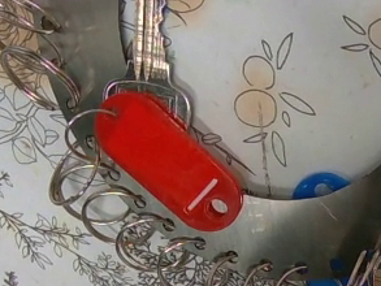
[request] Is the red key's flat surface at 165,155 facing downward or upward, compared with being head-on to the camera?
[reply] Downward
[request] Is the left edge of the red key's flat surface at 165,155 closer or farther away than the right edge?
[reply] Farther away
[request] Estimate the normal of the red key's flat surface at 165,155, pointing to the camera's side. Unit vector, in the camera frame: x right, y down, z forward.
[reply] x=-0.36, y=0.17, z=-0.92
